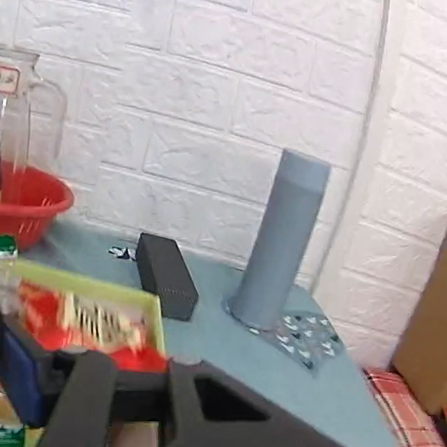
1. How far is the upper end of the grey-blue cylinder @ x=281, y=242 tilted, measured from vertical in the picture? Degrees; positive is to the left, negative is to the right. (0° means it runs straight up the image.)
-17
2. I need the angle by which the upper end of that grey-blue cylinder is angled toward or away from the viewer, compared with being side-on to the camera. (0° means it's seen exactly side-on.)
13 degrees toward the viewer
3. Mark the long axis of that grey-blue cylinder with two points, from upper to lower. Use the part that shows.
x=305, y=155 and x=251, y=327
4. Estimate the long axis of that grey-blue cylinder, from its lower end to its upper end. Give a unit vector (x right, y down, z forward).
x=0.28, y=-0.93, z=-0.23
